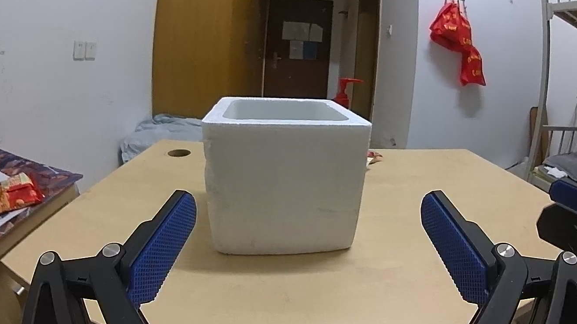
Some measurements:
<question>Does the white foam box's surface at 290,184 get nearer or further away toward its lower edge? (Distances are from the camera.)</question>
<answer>Further away</answer>
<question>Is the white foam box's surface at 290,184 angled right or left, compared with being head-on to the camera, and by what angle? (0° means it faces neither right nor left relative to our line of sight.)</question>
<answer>Right by 8°</answer>
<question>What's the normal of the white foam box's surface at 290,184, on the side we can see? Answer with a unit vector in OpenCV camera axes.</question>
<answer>[0.11, 0.36, -0.92]</answer>
